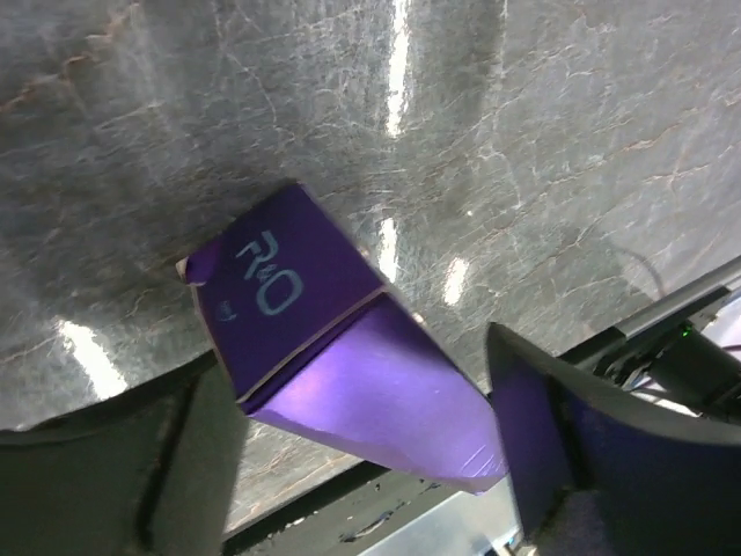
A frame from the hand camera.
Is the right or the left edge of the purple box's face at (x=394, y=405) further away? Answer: Right
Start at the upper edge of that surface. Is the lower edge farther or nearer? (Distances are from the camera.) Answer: Farther
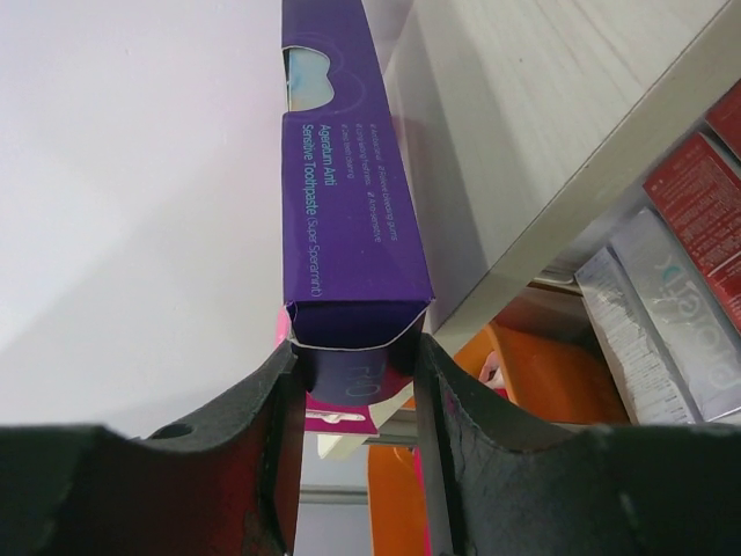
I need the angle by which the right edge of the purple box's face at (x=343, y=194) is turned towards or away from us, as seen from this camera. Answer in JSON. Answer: {"direction": "away", "degrees": 4}
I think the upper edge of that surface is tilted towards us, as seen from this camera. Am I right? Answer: No
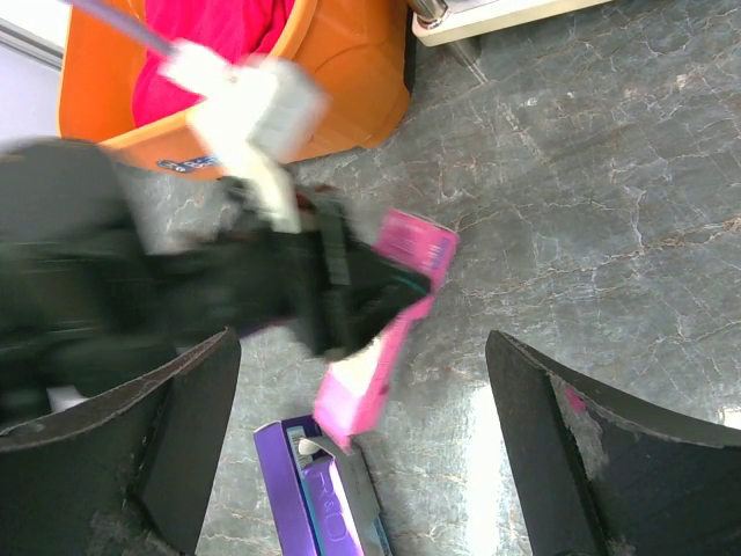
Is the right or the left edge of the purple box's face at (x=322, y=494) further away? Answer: Left
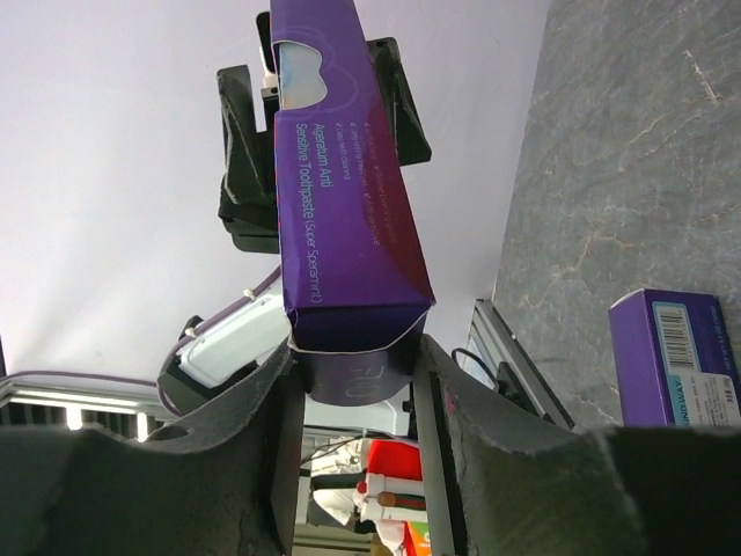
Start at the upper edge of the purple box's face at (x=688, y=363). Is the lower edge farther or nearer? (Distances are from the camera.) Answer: Nearer
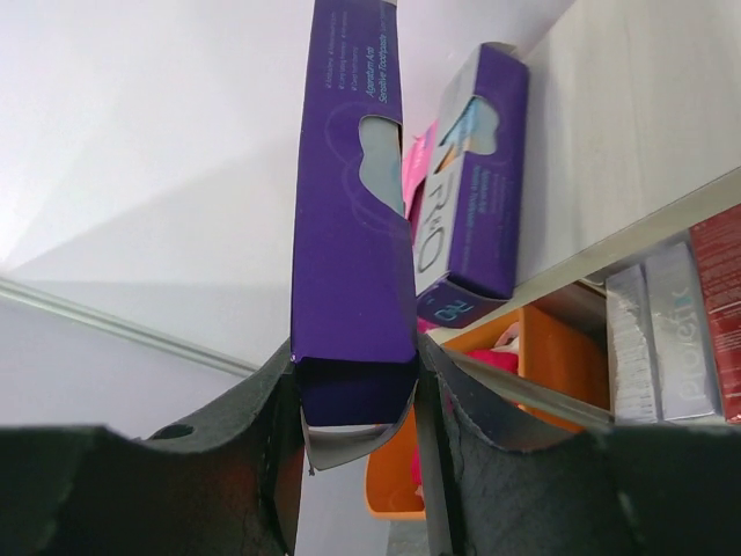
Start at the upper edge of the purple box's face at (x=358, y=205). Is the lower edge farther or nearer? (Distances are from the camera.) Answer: Nearer
